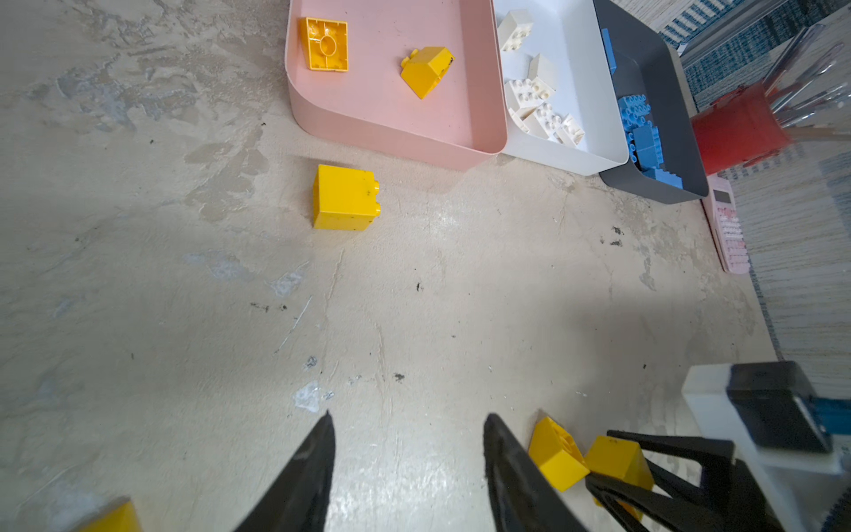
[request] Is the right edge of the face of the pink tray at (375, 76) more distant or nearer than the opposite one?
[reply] more distant
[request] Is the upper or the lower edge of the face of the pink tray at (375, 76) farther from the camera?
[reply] upper
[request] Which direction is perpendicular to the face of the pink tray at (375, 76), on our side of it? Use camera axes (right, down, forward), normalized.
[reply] (0.45, -0.22, -0.86)
